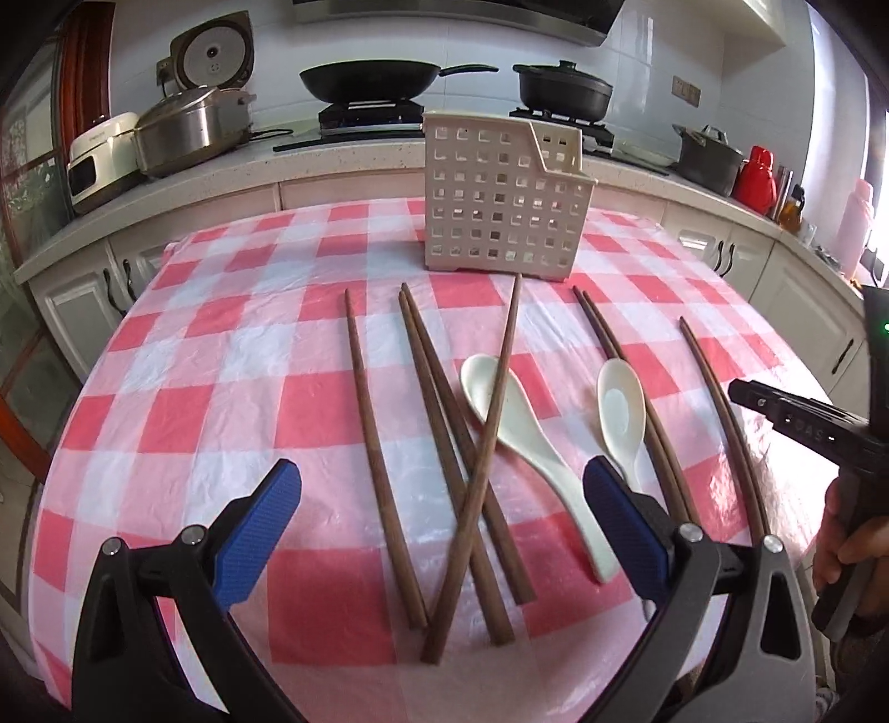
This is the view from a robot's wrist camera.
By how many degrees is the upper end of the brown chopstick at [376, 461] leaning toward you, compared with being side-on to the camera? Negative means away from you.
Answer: -40
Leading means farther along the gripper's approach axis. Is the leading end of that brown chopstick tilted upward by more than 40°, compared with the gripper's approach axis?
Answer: No
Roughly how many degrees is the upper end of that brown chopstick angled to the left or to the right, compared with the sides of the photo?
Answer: Left by 12°
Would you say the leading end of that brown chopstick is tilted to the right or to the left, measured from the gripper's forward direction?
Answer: Left
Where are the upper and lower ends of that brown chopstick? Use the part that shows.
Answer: [347, 289] and [421, 628]
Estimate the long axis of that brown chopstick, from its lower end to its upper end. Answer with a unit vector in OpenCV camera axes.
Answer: (-0.29, -0.67, 0.68)
